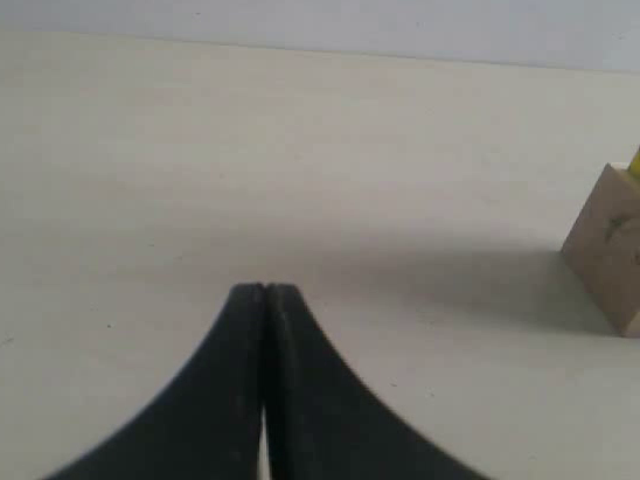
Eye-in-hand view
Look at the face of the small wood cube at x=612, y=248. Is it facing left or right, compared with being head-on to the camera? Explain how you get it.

Normal (right, down, forward): x=-0.97, y=-0.05, z=-0.22
Result: left

